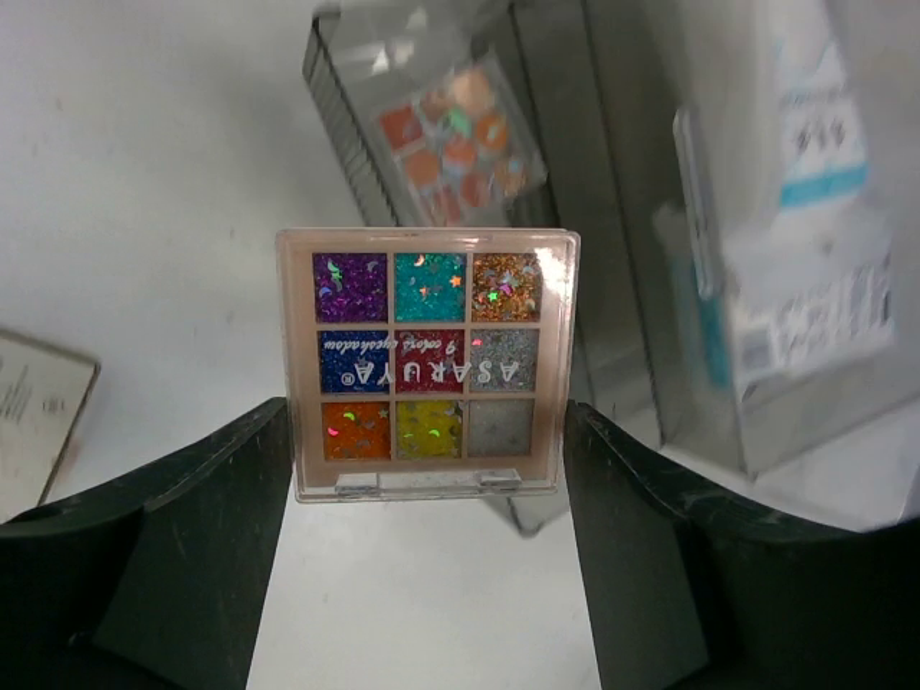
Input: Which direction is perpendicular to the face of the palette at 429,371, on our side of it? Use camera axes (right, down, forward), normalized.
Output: [0.11, 0.23, -0.97]
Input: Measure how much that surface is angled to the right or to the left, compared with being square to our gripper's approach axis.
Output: To the right by 7°
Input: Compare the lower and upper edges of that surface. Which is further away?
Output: The lower edge
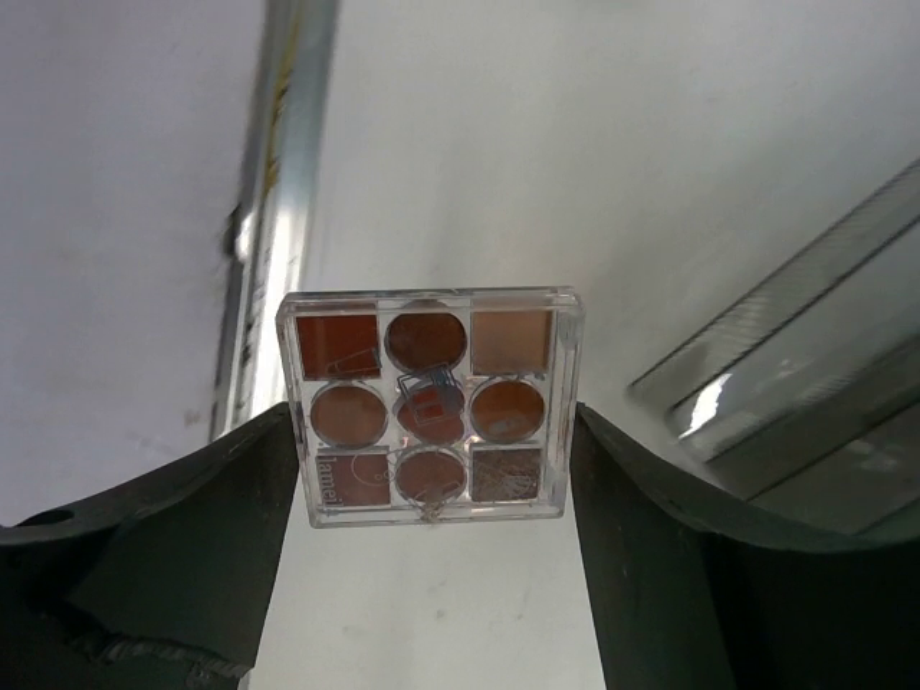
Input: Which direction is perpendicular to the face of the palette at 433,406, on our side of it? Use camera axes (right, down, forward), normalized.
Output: [0.06, 0.37, -0.93]
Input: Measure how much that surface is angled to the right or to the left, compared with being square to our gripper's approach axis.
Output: To the right by 4°
